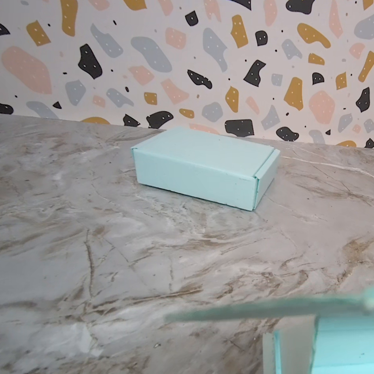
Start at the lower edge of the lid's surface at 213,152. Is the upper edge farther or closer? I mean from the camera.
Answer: farther
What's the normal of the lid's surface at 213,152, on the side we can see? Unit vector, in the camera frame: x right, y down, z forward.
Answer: x=-0.07, y=-0.88, z=-0.48
